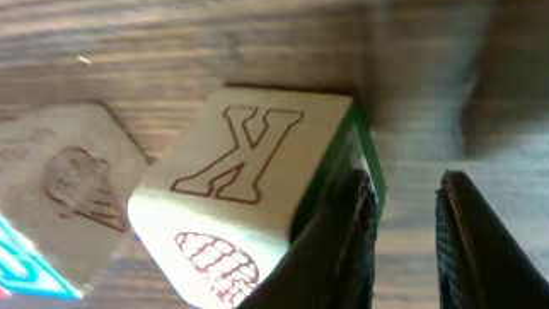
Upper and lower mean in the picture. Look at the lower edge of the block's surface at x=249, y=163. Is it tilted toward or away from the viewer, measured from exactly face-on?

Toward the viewer

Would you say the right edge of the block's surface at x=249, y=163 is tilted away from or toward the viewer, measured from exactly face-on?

Toward the viewer

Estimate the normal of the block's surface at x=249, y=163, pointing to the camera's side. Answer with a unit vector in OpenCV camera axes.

x=-0.33, y=-0.66, z=-0.67

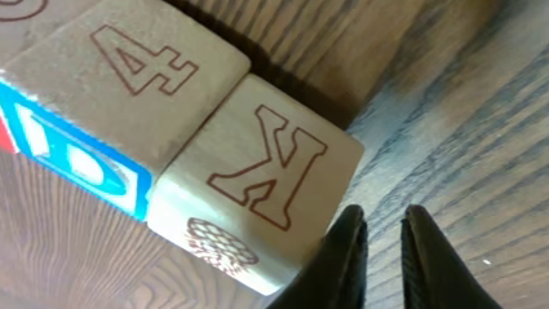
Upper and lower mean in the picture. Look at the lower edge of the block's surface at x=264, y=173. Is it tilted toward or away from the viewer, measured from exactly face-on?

Toward the viewer

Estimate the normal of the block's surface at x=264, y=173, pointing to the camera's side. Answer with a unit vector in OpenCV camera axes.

x=0.20, y=-0.34, z=-0.92

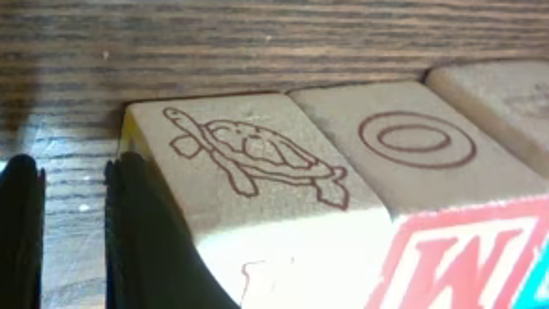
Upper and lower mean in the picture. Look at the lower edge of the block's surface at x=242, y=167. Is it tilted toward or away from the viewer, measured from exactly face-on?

Toward the viewer

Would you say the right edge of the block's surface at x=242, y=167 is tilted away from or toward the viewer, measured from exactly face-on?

Away from the viewer

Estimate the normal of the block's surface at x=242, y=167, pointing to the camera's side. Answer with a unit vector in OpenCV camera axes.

x=0.22, y=-0.74, z=-0.63

